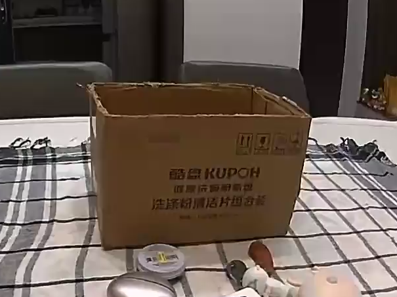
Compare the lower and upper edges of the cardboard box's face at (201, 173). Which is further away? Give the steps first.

Normal (right, down, forward): [0.30, 0.38, -0.88]
Result: Lower

